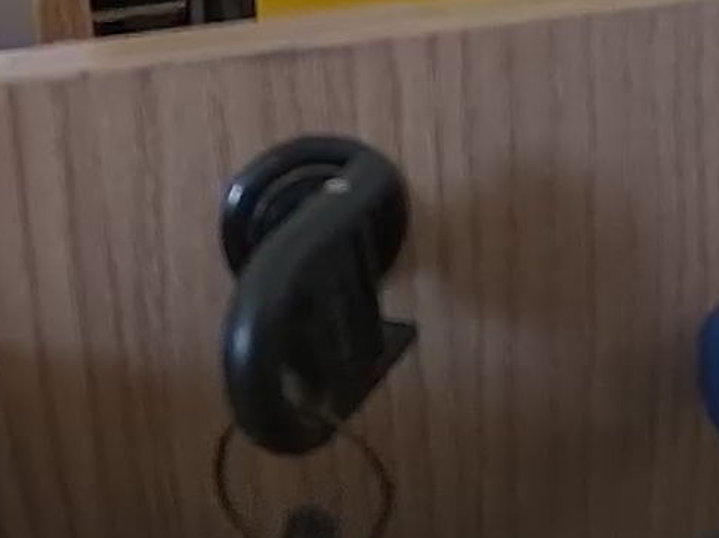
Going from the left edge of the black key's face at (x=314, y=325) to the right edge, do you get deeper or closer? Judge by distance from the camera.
Deeper

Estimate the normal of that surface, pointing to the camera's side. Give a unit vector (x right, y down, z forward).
[0.84, 0.06, -0.53]

